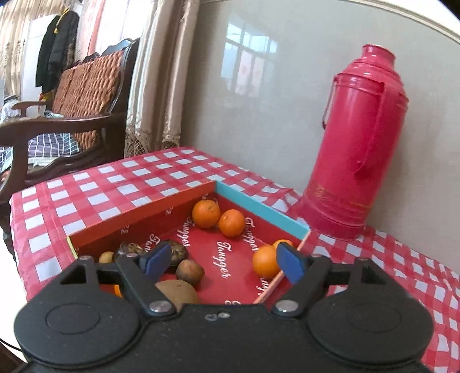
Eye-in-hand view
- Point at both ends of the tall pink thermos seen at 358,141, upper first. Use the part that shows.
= 373,44 and 326,235
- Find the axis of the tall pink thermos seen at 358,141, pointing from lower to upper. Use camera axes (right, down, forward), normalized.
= x=0.13, y=-0.91, z=-0.40
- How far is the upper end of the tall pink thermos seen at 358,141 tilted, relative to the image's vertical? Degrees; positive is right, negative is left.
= 14
